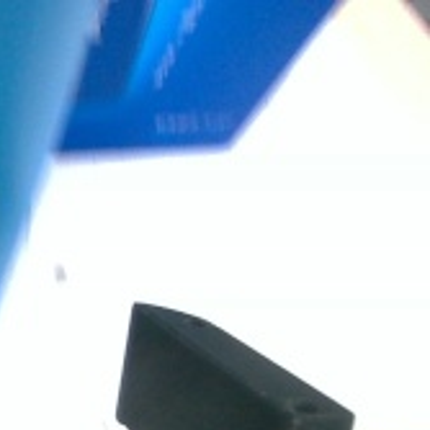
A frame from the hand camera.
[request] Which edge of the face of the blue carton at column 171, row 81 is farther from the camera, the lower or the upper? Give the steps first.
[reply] Normal (right, down, forward): x=0.30, y=0.82, z=-0.49
Result: Lower
